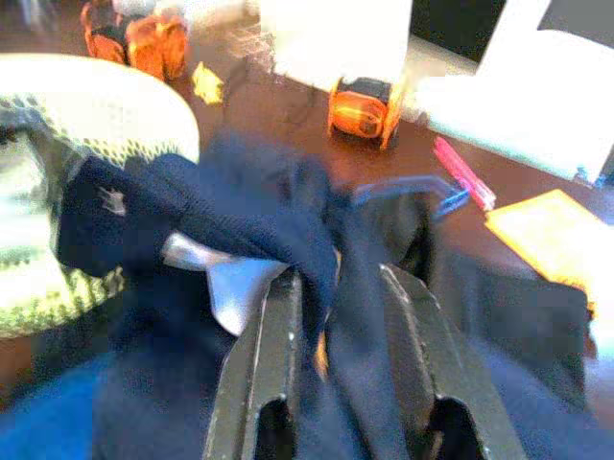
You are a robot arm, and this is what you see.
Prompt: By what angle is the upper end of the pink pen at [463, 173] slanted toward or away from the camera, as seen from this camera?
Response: 38° away from the camera

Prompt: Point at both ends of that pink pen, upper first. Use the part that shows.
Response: [433, 140] and [493, 208]

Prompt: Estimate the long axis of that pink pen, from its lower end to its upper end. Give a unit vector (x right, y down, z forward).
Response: (-0.26, -0.70, 0.67)

